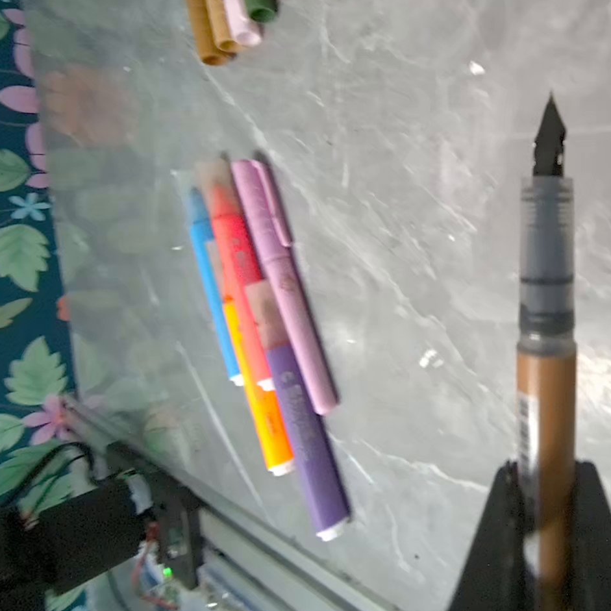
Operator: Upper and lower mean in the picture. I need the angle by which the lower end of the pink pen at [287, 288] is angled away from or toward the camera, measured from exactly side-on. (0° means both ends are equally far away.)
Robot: toward by 12°
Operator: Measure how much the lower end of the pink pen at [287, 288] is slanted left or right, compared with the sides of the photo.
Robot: right by 18°
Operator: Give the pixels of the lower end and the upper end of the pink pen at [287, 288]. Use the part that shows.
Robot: [327, 412] and [245, 159]
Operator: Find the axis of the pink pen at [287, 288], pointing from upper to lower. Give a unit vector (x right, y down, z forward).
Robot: (0.32, 0.93, -0.16)
